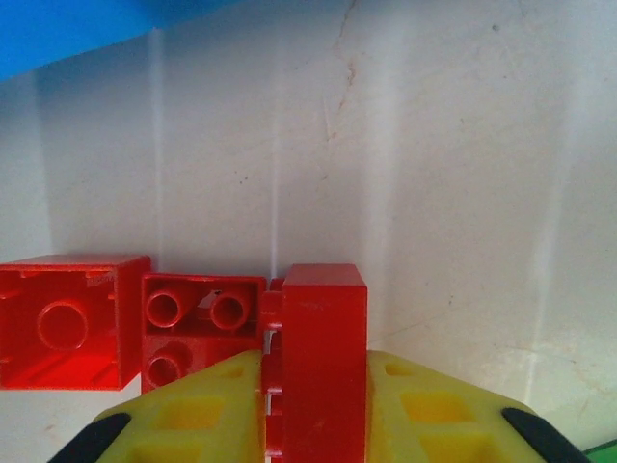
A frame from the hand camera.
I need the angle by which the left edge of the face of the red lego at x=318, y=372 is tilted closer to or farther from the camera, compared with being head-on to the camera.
1° farther from the camera
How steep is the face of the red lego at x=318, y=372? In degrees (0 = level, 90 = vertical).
3°
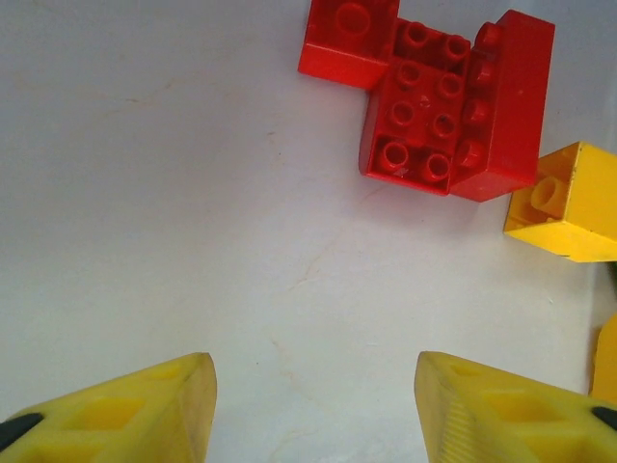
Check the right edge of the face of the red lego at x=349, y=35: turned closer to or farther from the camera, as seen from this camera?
farther from the camera
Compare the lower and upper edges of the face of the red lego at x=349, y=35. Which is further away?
the upper edge
